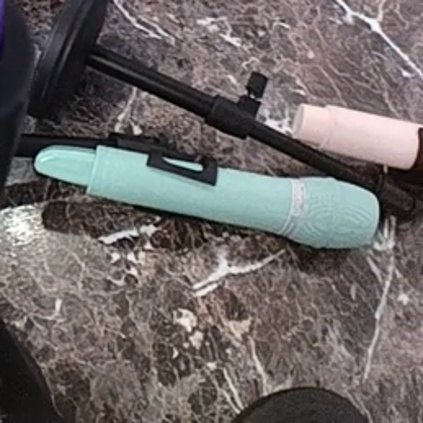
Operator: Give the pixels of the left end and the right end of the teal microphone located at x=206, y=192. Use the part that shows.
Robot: x=36, y=156 and x=378, y=223
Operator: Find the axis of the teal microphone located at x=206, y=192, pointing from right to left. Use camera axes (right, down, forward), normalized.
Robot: (-0.95, -0.21, -0.23)
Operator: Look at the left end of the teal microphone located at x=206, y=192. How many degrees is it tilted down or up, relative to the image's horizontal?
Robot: Up by 11 degrees.
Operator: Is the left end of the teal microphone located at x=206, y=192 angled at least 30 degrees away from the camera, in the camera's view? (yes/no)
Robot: No.
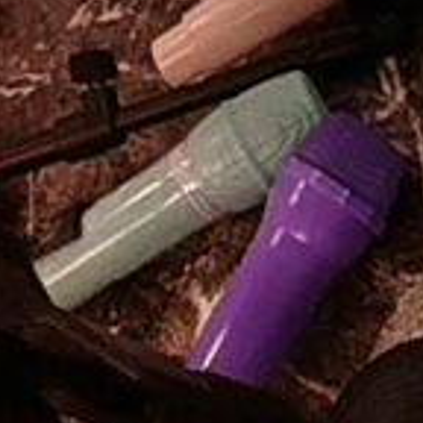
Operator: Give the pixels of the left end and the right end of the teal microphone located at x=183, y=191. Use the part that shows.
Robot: x=48, y=294 and x=319, y=93
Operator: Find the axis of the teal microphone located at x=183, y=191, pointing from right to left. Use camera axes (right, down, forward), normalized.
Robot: (-0.78, 0.55, 0.30)
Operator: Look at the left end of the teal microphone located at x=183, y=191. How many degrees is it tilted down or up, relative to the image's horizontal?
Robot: Down by 37 degrees.
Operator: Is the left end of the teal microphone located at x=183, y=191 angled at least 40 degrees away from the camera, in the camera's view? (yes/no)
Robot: No.
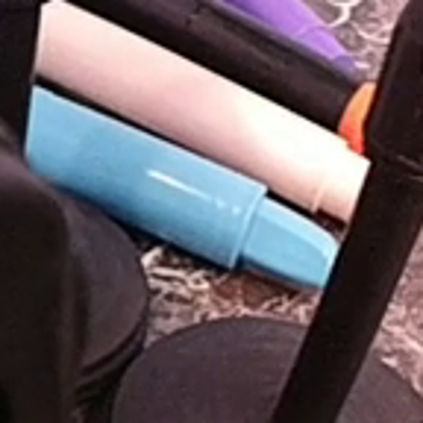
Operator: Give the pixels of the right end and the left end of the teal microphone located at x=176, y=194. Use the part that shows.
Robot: x=330, y=271 and x=20, y=121
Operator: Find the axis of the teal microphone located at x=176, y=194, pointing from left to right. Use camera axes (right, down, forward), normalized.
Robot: (0.90, 0.43, -0.08)
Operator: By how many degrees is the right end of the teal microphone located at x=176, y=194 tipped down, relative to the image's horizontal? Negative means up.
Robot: 26
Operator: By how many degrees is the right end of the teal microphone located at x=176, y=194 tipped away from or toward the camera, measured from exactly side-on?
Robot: Toward by 7 degrees.
